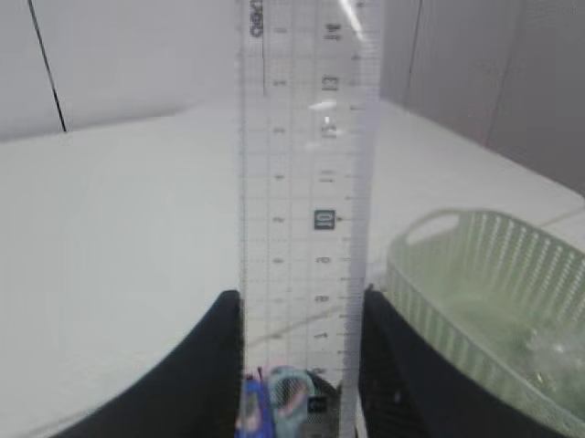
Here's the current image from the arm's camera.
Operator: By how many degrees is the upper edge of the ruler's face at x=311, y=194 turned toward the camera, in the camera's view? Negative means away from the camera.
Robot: 12
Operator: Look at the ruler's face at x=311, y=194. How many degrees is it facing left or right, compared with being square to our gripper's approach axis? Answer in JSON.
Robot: {"direction": "none", "degrees": 0}
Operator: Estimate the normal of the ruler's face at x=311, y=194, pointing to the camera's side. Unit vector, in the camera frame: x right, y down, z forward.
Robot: x=-0.01, y=0.26, z=-0.96
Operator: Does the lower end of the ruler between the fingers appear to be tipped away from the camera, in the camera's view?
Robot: yes
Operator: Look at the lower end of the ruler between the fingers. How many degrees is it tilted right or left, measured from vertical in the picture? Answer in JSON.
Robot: {"direction": "none", "degrees": 0}
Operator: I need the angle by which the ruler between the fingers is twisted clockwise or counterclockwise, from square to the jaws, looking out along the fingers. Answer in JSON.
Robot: {"direction": "counterclockwise", "degrees": 1}
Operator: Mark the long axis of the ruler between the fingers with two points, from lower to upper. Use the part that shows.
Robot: x=307, y=435 and x=306, y=0
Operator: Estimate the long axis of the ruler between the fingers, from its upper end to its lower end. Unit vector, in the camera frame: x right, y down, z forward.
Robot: x=0.01, y=0.96, z=0.26
